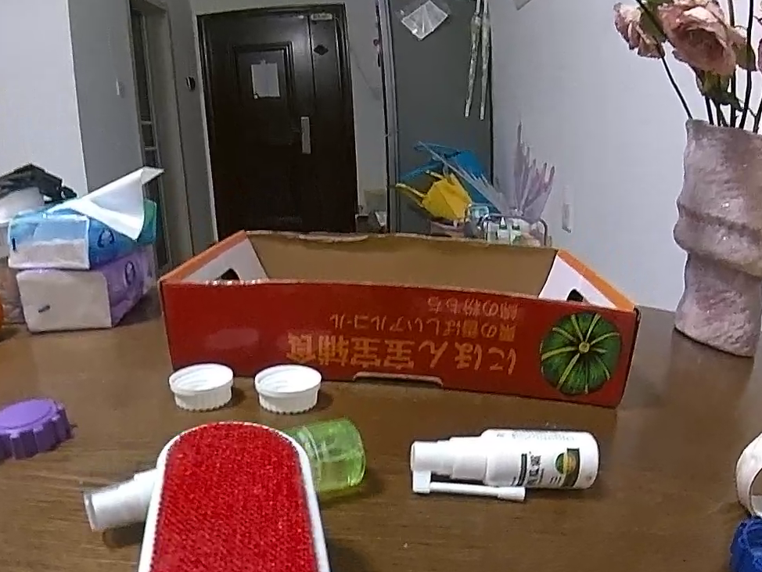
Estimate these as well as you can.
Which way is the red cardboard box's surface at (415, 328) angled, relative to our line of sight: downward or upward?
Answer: down
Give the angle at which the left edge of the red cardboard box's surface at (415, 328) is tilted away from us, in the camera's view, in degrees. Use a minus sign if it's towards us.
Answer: 0
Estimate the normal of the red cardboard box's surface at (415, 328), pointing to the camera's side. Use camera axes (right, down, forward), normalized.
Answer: x=-0.05, y=0.28, z=-0.96
